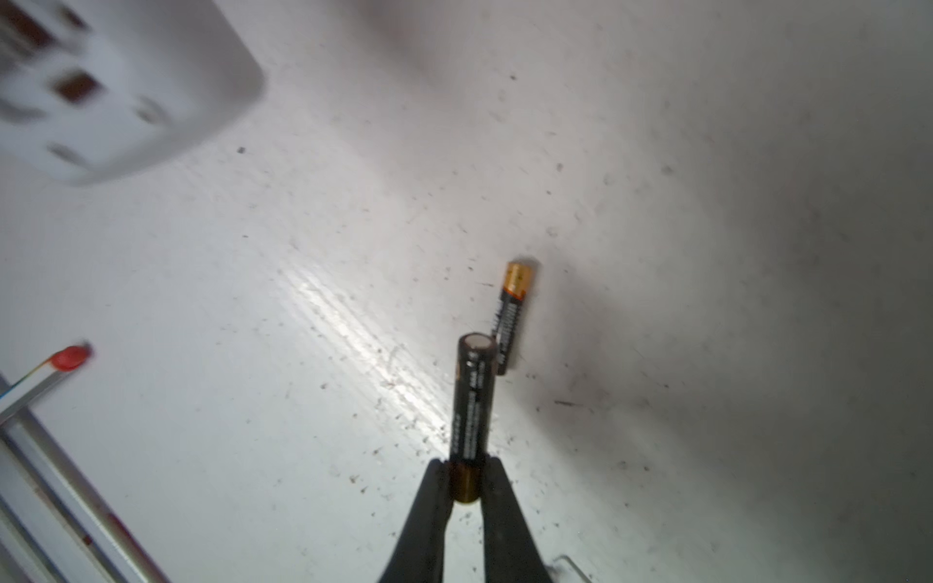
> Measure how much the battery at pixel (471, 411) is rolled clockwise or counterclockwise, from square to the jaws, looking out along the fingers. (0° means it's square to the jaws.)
Clockwise by 5 degrees.
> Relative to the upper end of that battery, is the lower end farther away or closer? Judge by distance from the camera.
Farther away.
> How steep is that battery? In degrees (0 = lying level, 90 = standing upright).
12 degrees.
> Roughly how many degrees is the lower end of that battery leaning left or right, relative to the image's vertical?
Left by 6 degrees.
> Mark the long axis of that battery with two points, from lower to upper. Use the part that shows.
(462, 502) and (479, 332)
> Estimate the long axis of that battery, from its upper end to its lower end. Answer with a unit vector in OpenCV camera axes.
[-0.09, 0.96, 0.28]
